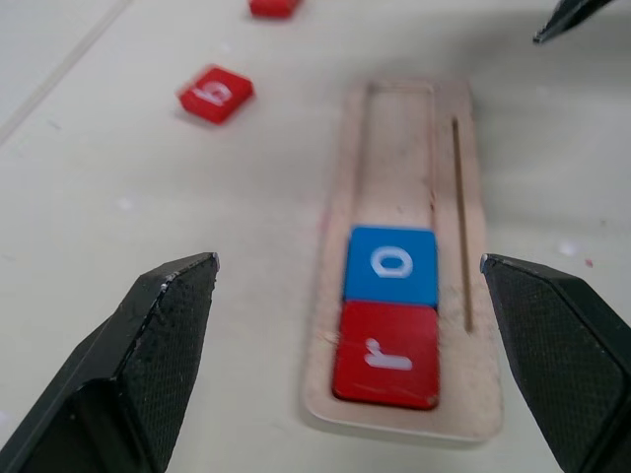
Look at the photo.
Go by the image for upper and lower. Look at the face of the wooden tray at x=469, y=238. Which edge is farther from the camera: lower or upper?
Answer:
Upper.
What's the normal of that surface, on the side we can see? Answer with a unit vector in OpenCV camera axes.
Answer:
x=-0.06, y=-0.55, z=-0.84
